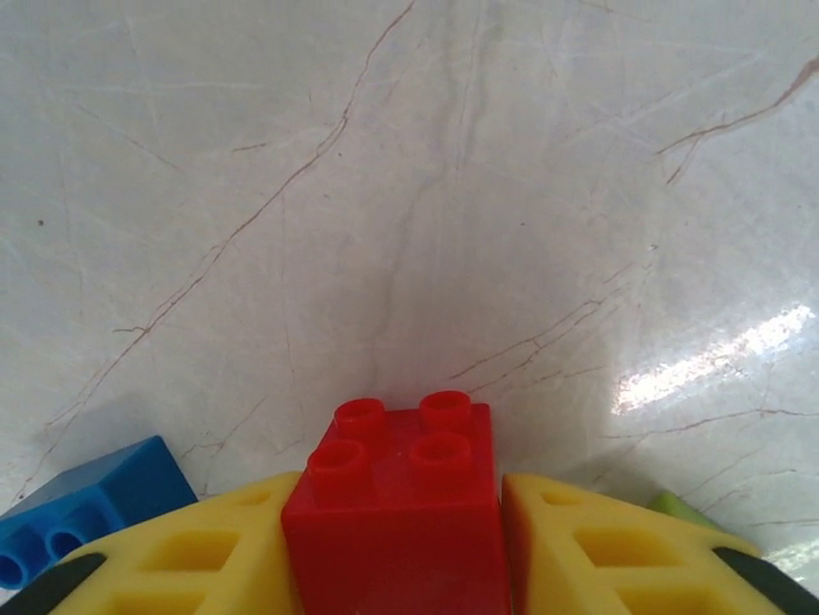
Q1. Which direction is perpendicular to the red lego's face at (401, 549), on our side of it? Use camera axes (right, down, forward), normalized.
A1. [-0.08, 0.31, -0.95]

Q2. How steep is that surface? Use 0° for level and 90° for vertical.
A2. 4 degrees

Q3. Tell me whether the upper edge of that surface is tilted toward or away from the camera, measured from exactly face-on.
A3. Toward

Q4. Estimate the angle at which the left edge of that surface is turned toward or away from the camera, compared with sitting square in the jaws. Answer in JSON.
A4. {"direction": "away", "degrees": 5}

